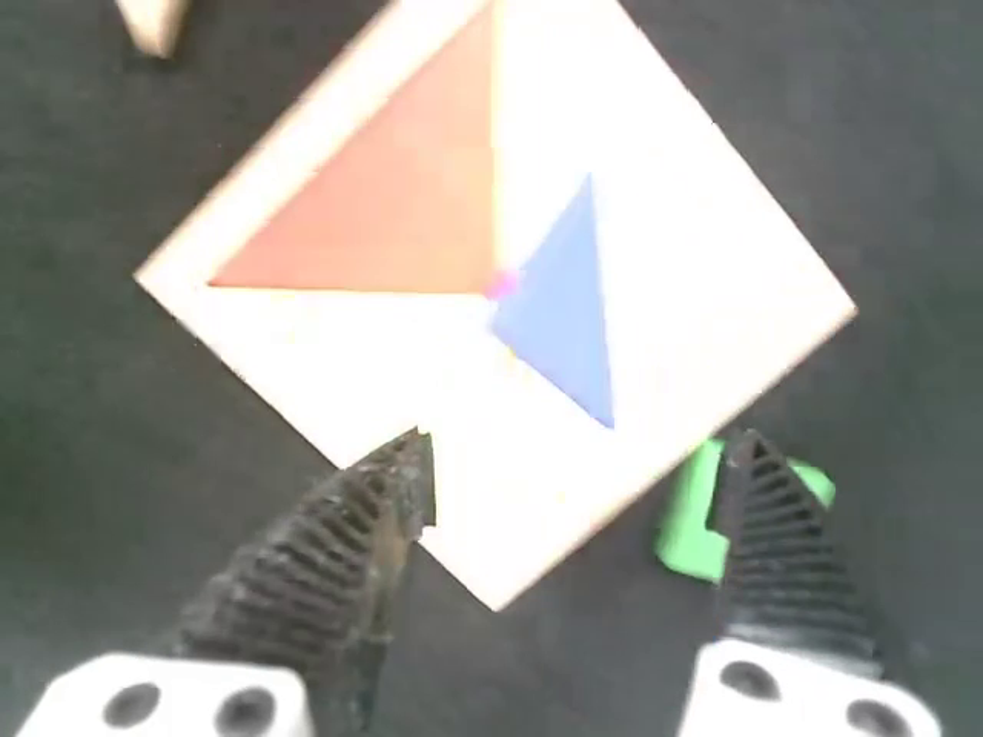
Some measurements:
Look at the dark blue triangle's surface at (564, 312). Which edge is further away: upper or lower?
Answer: The lower edge.
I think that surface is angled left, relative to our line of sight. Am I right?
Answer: No.
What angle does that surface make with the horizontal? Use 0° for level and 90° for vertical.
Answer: 1 degree.
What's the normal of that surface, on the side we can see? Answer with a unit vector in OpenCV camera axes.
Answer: [0.10, 0.24, -0.97]
